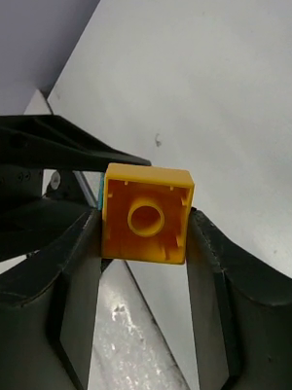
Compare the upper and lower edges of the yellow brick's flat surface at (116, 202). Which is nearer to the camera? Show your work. Normal (right, down, forward): x=0.05, y=0.31, z=-0.95
Result: upper
